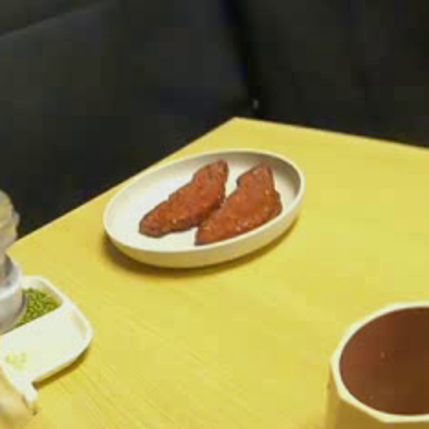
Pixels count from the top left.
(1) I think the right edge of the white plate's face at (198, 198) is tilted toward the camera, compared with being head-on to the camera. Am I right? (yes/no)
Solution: yes
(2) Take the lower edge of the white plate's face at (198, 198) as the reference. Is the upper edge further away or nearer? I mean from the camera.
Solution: further away
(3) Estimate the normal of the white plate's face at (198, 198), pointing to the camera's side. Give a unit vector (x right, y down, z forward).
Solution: (-0.17, -0.86, -0.49)
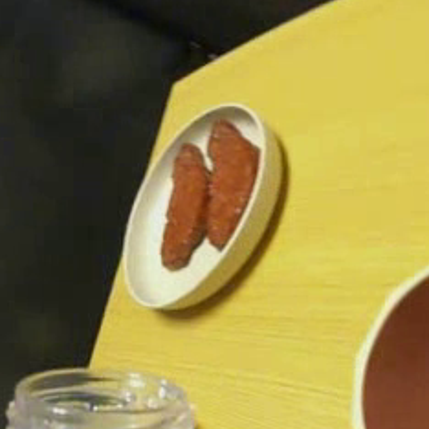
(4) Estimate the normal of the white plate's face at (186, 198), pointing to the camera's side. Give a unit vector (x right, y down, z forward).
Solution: (-0.78, -0.40, -0.48)
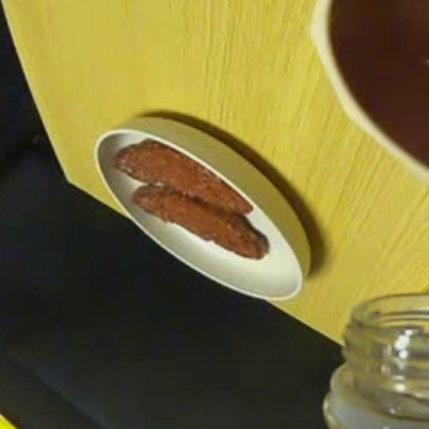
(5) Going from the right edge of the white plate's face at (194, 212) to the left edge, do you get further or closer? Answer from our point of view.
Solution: further
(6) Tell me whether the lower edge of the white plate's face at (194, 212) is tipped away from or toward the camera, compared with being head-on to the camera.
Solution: away from the camera
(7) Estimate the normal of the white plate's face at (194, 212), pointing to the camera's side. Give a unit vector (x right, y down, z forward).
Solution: (-0.59, 0.69, -0.41)
